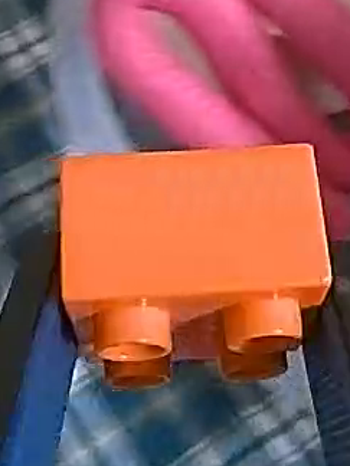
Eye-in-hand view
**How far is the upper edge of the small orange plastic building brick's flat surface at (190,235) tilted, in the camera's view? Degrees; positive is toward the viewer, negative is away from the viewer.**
-21

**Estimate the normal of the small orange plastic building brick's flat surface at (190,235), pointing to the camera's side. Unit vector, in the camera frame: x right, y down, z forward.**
[-0.02, -0.37, -0.93]

